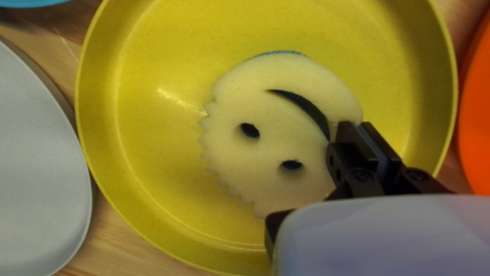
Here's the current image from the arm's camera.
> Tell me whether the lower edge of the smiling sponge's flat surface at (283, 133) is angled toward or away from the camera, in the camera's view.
away
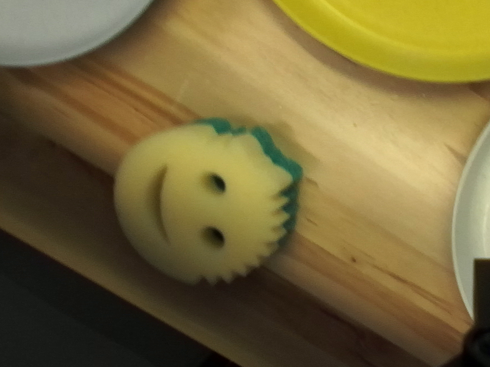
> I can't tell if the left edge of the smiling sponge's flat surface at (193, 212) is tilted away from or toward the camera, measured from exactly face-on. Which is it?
away
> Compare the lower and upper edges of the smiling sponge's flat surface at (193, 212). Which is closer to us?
upper
